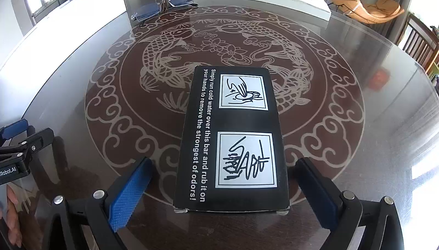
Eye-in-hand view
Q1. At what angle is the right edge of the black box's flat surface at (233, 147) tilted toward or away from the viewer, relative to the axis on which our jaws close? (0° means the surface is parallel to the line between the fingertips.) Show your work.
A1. Normal (right, down, forward): x=0.00, y=-0.50, z=-0.86
Line between the fingertips: x=1.00, y=0.00, z=-0.01
Result: 0°.

